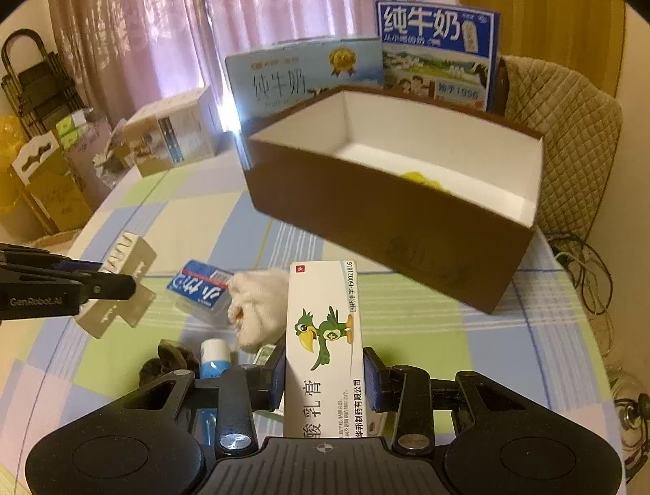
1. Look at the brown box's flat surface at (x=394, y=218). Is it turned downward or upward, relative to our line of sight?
Down
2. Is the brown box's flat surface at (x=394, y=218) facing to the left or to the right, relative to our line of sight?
Left
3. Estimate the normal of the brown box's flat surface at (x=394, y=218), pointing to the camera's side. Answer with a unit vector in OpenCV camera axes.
[-0.59, 0.61, -0.52]
